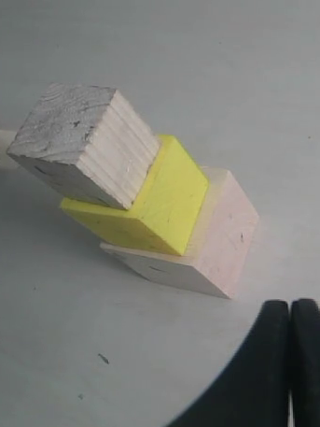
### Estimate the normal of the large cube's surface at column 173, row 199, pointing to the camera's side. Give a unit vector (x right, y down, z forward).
x=0.80, y=0.16, z=-0.57

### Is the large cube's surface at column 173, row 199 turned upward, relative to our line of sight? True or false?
False

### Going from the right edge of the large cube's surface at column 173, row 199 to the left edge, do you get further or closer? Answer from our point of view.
Closer

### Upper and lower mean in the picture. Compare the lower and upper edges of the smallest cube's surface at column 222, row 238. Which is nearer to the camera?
Upper

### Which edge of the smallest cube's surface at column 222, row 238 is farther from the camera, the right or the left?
Right

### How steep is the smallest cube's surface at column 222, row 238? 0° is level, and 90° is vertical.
89 degrees

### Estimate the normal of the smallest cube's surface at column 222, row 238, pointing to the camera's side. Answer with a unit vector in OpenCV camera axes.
x=0.81, y=0.16, z=-0.56

